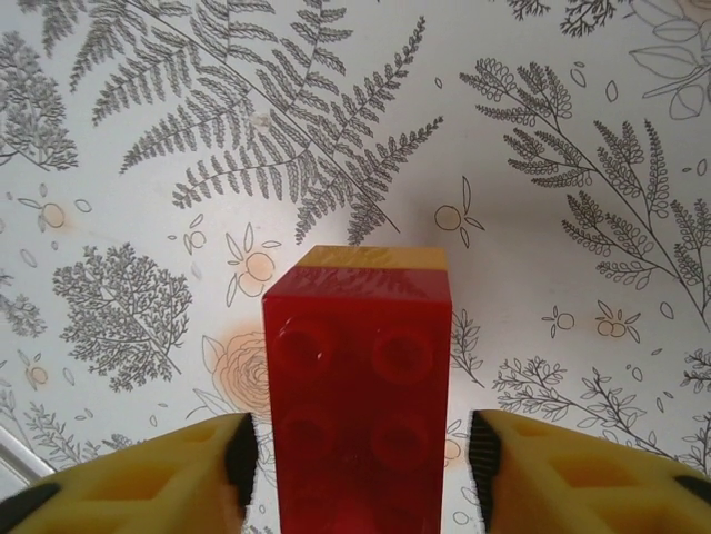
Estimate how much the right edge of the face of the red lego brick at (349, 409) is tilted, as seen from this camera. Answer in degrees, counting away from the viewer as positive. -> -7
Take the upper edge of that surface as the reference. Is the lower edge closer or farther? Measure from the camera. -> Farther
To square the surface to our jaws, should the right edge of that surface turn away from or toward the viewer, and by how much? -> Turn it 5 degrees away from the viewer
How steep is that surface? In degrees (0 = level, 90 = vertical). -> 7 degrees
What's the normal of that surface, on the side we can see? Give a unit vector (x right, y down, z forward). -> [-0.10, 0.16, -0.98]
